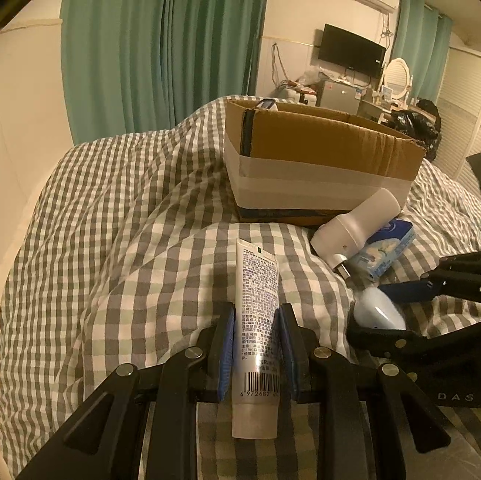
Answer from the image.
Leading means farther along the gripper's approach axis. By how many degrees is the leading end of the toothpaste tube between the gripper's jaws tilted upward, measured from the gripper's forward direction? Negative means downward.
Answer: 34
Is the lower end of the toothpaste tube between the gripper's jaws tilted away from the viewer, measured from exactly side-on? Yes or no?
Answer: No.
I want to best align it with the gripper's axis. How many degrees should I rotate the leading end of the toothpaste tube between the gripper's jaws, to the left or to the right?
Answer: Turn it left by 1°.
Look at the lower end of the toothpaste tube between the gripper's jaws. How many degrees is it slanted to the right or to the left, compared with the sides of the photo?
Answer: Left by 1°.
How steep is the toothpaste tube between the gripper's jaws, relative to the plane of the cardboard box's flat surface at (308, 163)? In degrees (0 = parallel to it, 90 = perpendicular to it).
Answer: 77°.
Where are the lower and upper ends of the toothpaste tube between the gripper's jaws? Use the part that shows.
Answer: (255, 439) and (257, 238)
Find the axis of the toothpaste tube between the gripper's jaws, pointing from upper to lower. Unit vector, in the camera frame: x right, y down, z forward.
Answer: (-0.06, 0.72, -0.69)
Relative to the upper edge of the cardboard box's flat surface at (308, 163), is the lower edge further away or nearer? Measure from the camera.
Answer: Further away.
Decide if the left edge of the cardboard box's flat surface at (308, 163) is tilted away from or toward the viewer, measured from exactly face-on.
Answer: Toward.
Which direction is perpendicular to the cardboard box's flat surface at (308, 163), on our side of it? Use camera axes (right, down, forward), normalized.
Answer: (0.11, 0.60, -0.79)
